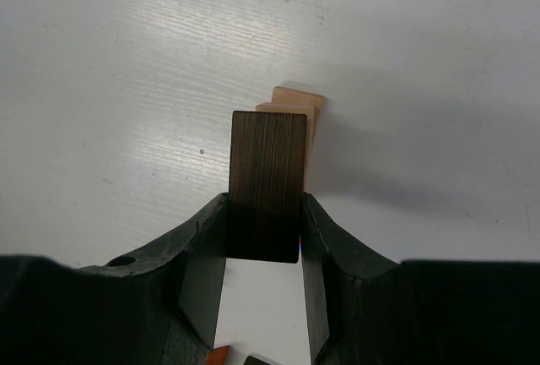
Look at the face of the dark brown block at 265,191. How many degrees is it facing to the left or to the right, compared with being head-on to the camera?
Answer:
7° left
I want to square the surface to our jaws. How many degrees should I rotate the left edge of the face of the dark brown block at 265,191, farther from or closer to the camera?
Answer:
turn it 4° closer to the camera
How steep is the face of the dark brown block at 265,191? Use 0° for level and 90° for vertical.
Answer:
10°
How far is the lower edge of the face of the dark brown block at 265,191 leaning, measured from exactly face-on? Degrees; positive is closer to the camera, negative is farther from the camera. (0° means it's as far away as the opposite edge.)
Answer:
-9
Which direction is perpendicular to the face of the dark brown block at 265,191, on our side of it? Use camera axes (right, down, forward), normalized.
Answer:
[-0.10, 0.13, -0.99]
